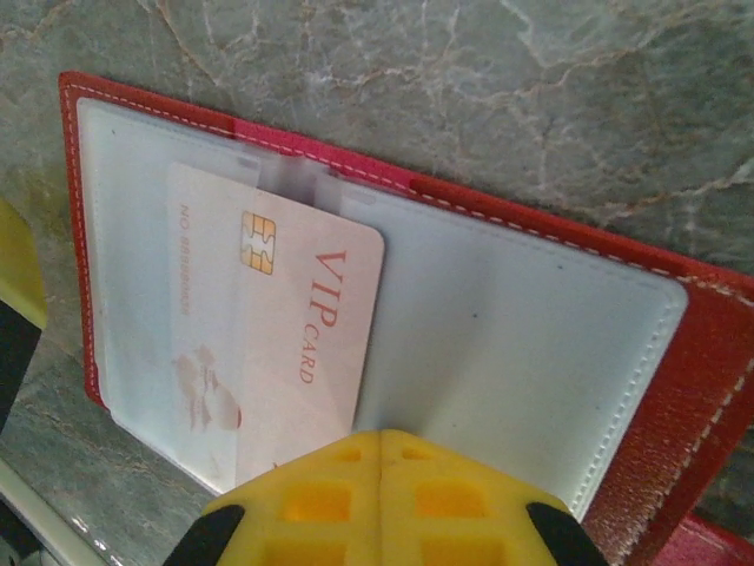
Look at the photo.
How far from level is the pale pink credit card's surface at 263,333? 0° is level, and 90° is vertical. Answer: 2°
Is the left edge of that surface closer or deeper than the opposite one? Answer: Deeper
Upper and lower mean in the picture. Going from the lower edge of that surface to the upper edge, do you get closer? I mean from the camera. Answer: Yes
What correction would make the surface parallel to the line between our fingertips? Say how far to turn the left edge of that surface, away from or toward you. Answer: Turn it 29° toward me
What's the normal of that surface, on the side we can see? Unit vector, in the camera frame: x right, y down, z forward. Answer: (-0.49, 0.27, -0.83)
